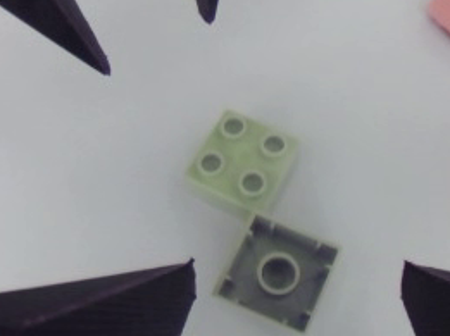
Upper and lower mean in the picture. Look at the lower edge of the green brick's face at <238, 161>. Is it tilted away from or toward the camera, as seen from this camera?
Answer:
Toward the camera
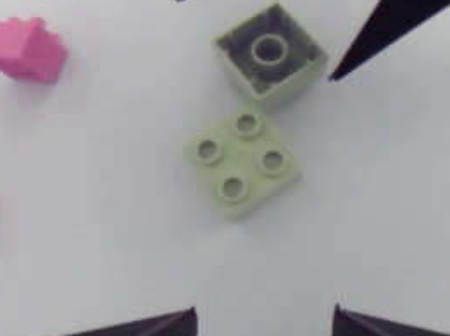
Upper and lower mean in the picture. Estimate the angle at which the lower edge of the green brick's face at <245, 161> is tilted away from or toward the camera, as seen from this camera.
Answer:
13 deg toward the camera
